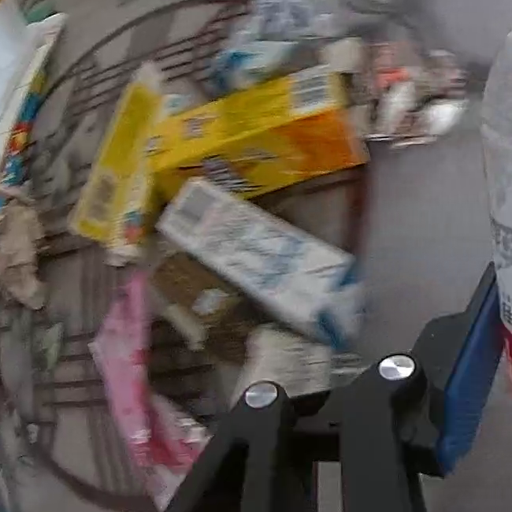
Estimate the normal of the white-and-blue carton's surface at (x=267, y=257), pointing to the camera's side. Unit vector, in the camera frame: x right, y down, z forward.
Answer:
[-0.36, -0.47, -0.81]
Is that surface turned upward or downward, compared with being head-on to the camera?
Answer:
Up.
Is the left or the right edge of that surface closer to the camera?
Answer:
Right.
